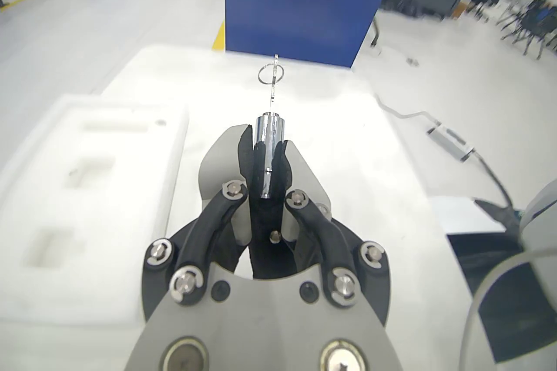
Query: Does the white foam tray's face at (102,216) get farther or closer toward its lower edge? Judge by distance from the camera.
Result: closer
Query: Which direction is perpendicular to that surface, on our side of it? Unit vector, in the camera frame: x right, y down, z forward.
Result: [0.11, -0.52, -0.85]
